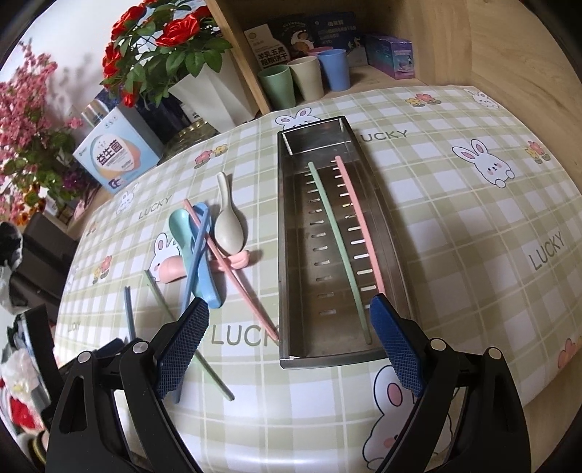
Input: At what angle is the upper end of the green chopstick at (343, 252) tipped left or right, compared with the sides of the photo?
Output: 18° left
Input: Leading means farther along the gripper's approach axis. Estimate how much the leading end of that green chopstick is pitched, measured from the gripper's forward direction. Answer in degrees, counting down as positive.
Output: -41
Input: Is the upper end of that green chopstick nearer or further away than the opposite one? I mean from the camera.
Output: further away
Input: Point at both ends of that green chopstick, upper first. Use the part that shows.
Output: (310, 161) and (369, 344)
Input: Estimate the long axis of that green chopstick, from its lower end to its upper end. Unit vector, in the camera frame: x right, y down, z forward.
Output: [-0.16, -0.80, 0.57]
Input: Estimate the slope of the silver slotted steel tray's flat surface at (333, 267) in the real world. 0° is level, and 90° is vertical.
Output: 0°
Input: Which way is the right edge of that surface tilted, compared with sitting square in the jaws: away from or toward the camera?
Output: toward
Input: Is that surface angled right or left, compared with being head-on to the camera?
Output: left
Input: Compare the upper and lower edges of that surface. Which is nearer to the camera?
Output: lower
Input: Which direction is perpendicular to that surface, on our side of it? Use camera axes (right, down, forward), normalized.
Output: [-0.29, -0.53, -0.79]
